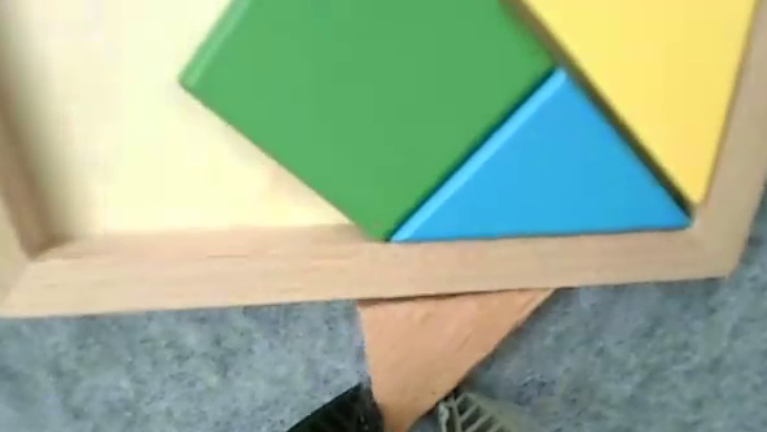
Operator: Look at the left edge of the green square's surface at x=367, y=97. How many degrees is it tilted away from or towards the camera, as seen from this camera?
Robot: 1° away
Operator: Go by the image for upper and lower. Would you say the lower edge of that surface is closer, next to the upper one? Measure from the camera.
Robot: no
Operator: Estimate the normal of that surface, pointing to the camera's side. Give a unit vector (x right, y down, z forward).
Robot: x=0.00, y=0.41, z=-0.91
